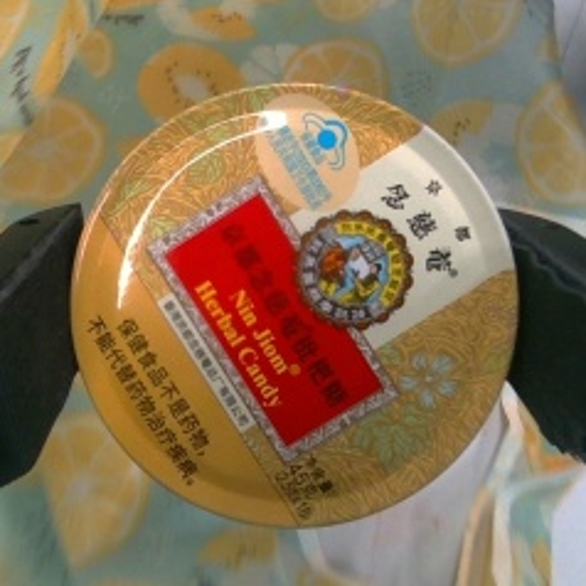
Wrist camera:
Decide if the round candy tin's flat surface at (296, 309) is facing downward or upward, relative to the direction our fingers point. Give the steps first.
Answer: Normal (right, down, forward): x=0.05, y=0.06, z=-1.00
Fingers: x=-0.08, y=-0.31, z=0.95
Result: upward
